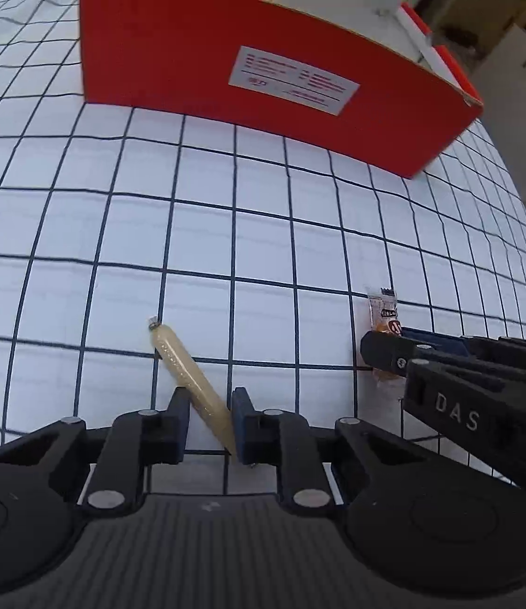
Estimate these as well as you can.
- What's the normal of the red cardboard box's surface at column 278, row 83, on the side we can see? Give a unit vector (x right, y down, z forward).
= x=-0.06, y=0.96, z=-0.27
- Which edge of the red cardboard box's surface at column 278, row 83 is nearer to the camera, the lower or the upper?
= The upper edge
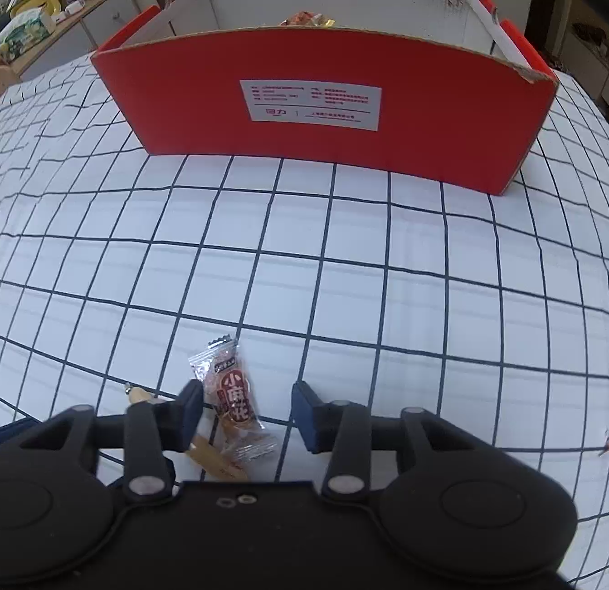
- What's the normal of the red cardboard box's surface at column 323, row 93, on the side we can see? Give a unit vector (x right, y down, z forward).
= x=-0.21, y=0.93, z=-0.30
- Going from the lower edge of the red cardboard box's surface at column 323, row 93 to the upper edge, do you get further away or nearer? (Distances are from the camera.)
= Nearer
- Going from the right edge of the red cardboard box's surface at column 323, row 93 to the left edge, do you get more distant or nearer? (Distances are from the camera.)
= More distant
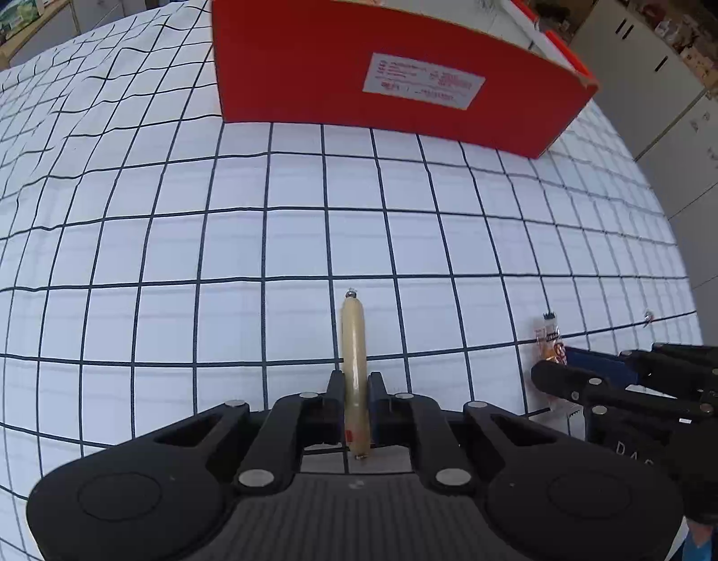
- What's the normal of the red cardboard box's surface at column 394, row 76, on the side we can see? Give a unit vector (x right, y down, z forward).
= x=0.04, y=0.95, z=-0.31
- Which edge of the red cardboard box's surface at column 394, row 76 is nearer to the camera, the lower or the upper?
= The upper edge
